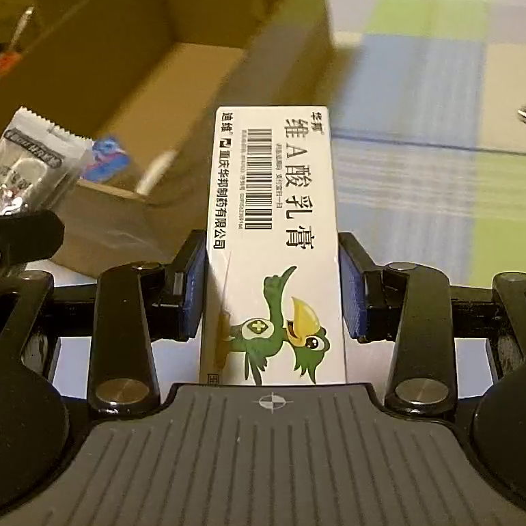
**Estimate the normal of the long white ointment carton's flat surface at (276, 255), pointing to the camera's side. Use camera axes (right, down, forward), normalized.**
x=-0.03, y=-0.39, z=-0.92

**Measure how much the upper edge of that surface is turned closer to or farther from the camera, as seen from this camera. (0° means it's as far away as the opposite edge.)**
farther by 24 degrees

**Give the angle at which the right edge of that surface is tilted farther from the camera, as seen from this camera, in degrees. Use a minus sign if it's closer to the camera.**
0

